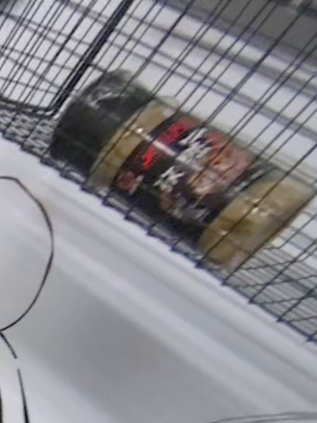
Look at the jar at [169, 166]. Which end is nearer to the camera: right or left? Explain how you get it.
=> Ends: left [70, 103]; right [278, 234]
Axis, right to left (right, down, forward): x=-0.73, y=-0.61, z=0.30
Result: right
